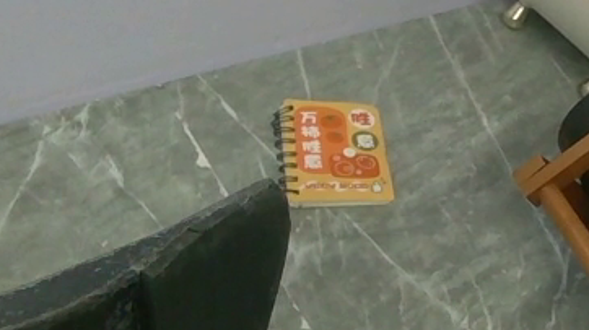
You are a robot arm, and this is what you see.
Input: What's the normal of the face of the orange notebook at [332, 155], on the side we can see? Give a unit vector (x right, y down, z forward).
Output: x=0.12, y=-0.64, z=-0.76
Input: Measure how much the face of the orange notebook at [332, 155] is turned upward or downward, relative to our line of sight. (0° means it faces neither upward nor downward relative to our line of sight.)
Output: 41° up
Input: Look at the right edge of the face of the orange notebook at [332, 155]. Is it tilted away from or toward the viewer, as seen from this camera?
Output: Away
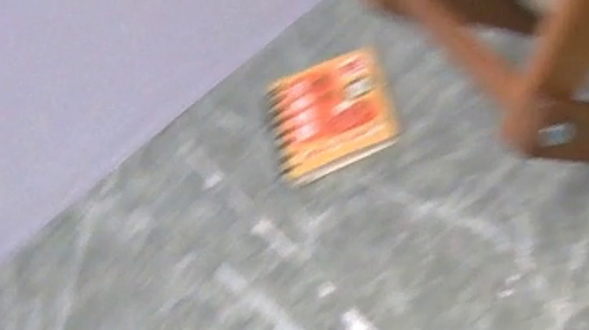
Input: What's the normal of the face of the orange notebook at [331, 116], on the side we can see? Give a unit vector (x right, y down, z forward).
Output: x=-0.43, y=-0.67, z=-0.61
